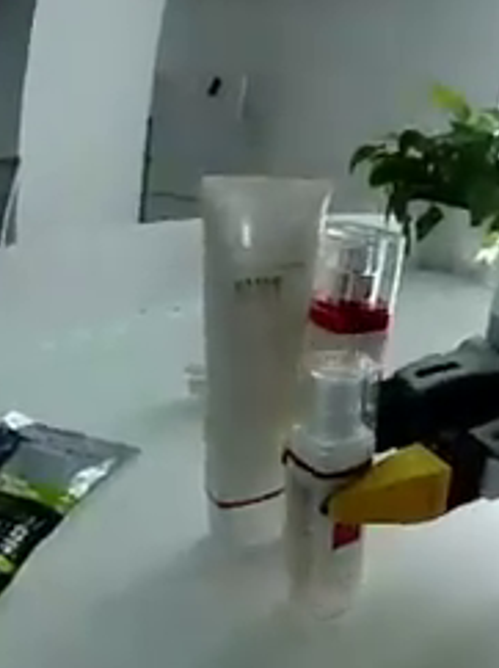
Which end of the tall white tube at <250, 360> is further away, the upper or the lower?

lower

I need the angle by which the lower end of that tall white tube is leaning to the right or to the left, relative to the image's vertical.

left by 4°

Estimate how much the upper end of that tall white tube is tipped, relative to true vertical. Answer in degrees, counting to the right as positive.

-1

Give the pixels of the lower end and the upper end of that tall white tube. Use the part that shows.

<243, 545> and <266, 177>

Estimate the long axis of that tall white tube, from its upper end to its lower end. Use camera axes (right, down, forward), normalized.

[-0.05, 0.95, 0.30]

